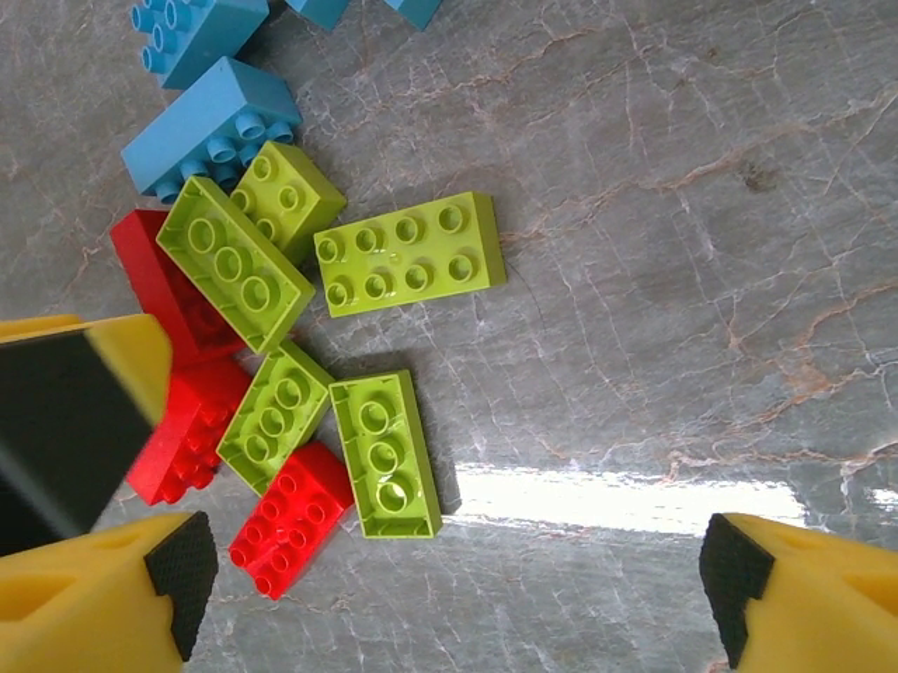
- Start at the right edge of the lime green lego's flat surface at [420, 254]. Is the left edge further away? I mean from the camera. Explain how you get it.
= Normal (right, down, forward): (-0.40, 0.13, -0.91)
Result: Yes
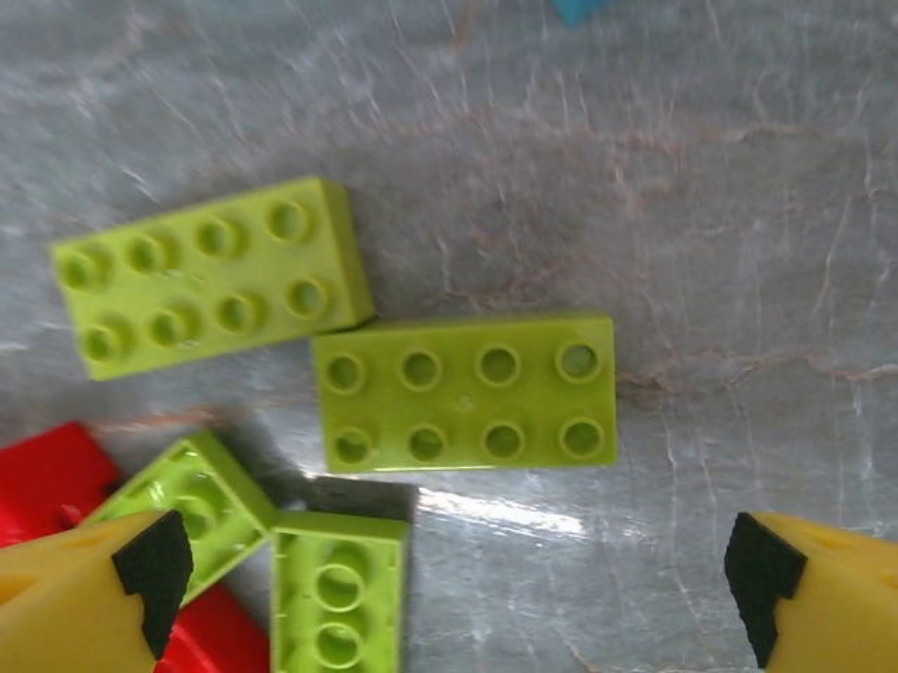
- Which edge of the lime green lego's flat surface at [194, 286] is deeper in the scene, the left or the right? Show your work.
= Normal (right, down, forward): (-0.11, 0.17, -0.98)
Result: The left edge
